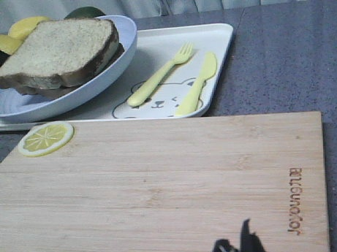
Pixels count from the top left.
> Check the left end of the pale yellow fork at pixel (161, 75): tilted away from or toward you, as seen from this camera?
Toward
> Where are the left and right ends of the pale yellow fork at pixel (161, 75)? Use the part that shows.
(129, 105) and (192, 44)
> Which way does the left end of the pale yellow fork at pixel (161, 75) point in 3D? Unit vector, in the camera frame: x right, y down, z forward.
x=-0.49, y=0.57, z=-0.66
